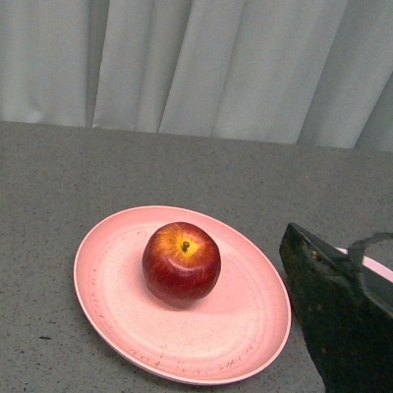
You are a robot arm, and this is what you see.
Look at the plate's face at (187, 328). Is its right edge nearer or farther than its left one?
Farther

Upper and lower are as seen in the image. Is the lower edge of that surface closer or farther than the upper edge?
Closer

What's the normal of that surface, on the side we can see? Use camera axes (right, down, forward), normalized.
x=0.22, y=-0.76, z=-0.62

